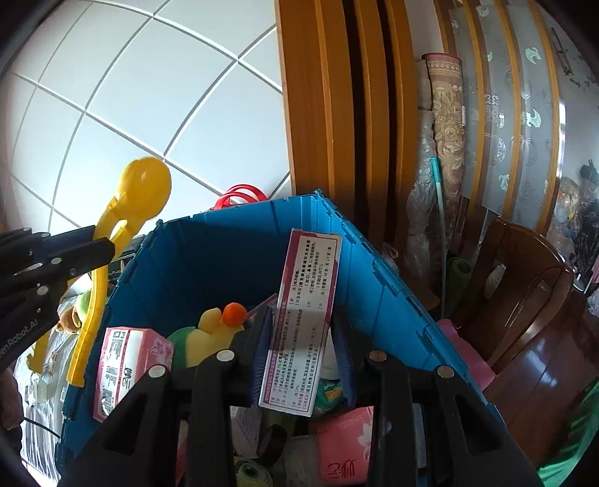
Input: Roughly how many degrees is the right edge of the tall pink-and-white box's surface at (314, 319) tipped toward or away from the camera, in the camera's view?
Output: 0 deg
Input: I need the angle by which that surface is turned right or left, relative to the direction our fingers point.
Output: left by 4 deg
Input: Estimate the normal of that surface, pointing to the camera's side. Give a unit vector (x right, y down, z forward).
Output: x=-0.06, y=-0.30, z=-0.95
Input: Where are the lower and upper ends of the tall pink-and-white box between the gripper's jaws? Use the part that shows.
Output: (286, 414) and (314, 230)
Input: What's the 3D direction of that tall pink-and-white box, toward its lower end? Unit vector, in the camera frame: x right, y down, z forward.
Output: x=-0.15, y=0.94, z=-0.31
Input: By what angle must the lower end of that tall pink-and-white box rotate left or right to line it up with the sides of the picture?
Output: turn it right by 9 deg
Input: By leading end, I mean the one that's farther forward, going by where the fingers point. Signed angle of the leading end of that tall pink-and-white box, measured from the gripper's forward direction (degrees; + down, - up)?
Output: -60
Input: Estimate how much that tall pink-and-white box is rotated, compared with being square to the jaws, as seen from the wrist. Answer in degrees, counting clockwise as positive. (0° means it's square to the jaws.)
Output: 10
